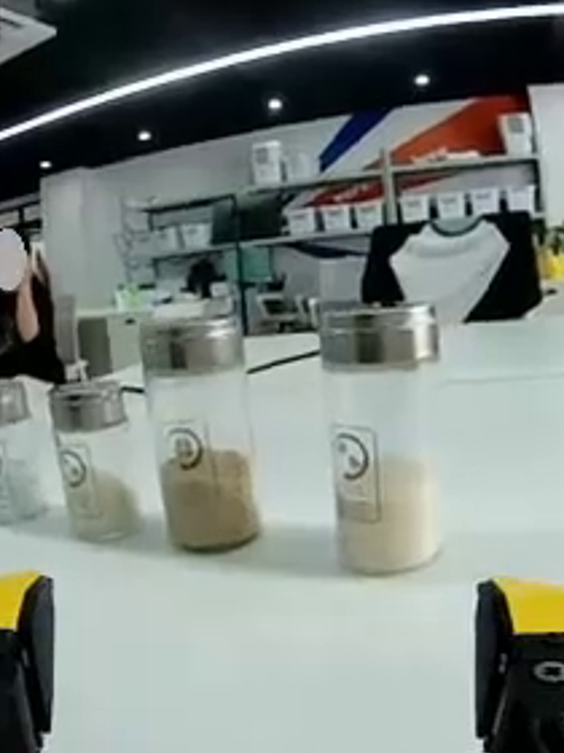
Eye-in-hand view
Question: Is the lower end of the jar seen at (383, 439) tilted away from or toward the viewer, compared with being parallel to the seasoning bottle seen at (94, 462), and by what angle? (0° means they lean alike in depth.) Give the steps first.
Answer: Ends: lower (390, 572); upper (372, 306)
Axis, upper to lower (right, down, forward): (0.10, 0.99, 0.12)
Other ends: lower (106, 540); upper (85, 383)
Other axis, upper to lower: (0.07, 0.99, 0.11)
Result: away from the viewer by 1°

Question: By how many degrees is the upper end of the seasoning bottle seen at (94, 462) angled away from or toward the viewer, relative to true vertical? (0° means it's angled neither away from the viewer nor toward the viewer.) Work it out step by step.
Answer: Ends: upper (85, 383); lower (106, 540)
Axis, lower to upper (right, down, forward): (-0.07, -0.99, -0.11)
Up: (-0.10, -0.98, -0.17)
Result: away from the viewer by 3°

